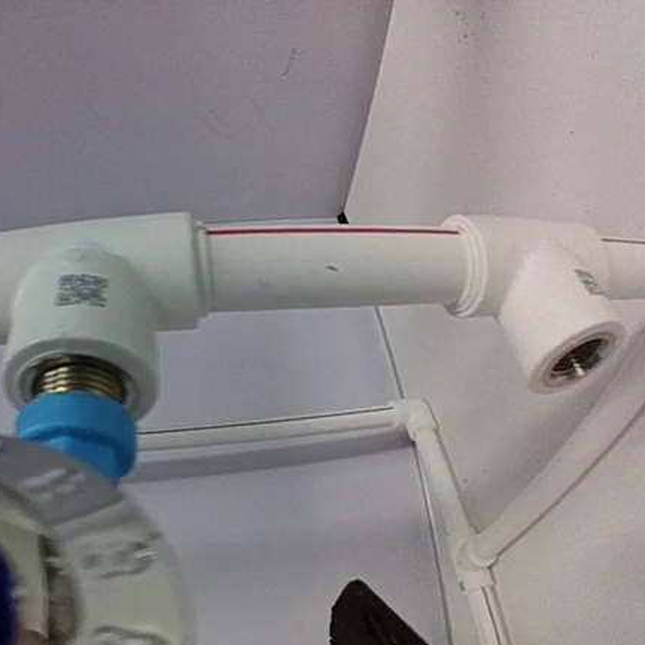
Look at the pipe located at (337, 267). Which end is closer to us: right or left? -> the left end
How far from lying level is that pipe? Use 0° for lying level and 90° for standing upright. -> 85°
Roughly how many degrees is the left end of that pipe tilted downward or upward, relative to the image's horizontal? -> 0°
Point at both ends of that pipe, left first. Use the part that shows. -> (207, 269) and (466, 268)
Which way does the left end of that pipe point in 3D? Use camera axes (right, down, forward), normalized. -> [-0.95, 0.03, -0.32]
